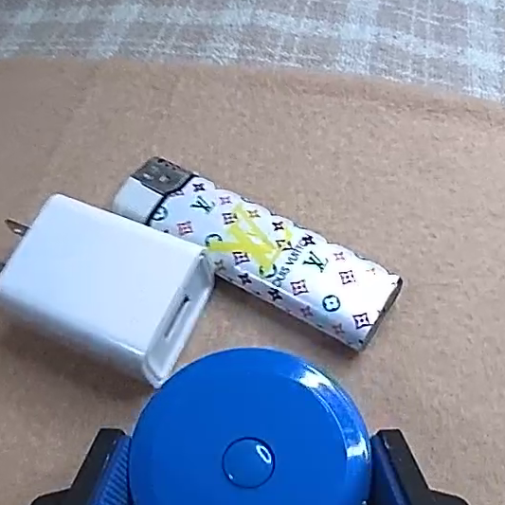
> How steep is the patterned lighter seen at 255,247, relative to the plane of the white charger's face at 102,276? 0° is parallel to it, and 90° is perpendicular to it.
0 deg
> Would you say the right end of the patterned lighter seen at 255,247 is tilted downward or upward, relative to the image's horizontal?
down
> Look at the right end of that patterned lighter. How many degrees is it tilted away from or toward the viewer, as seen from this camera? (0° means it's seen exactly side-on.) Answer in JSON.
{"direction": "toward", "degrees": 21}
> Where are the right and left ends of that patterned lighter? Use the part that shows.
380,324 and 129,172
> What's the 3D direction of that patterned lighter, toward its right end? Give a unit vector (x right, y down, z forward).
x=0.80, y=0.49, z=-0.34
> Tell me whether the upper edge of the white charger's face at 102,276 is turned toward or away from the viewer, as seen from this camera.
away
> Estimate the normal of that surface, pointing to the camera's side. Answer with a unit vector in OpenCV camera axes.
x=-0.07, y=-0.49, z=-0.87
